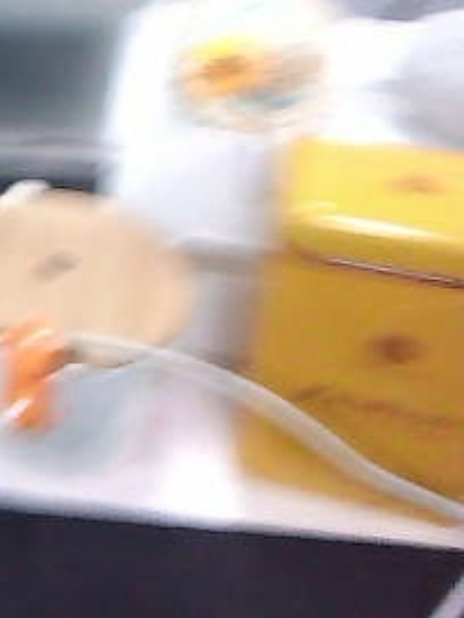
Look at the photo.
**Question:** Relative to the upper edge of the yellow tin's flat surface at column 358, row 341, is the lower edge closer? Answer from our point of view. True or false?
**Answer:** False.

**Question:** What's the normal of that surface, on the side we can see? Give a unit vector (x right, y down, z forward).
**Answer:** x=-0.06, y=0.63, z=-0.78

